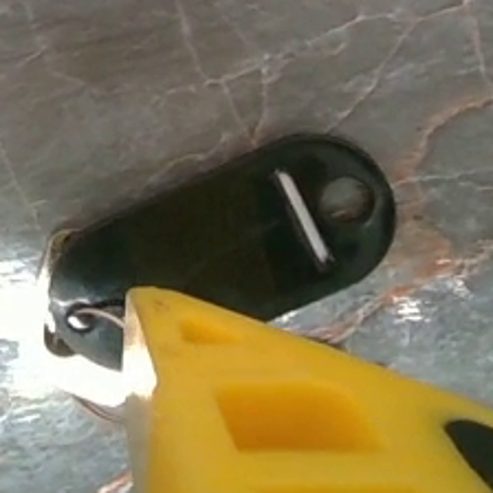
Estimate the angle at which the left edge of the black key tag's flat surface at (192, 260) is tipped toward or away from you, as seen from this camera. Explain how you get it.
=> Normal (right, down, forward): (0.07, 0.33, -0.94)
Result: 1 deg toward me
